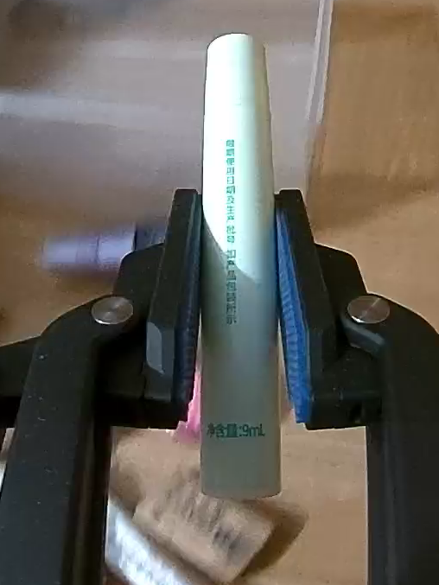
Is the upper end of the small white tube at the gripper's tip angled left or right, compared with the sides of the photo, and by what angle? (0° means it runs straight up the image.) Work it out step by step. Ends: upper (232, 34); lower (243, 499)
Result: Left by 1°
